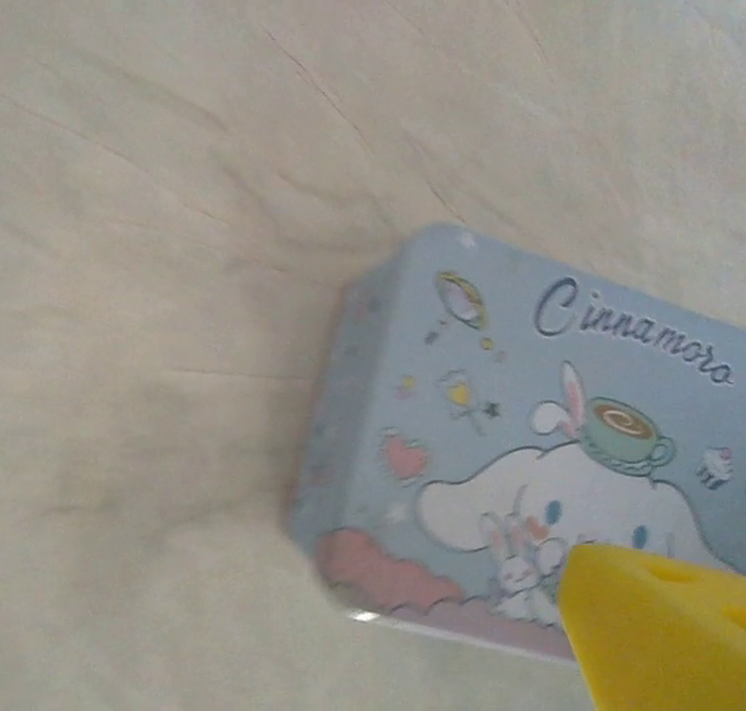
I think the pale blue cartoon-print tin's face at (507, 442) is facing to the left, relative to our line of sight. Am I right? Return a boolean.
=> False
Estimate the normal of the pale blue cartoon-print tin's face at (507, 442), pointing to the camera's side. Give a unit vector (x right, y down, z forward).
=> (0.37, -0.07, -0.93)
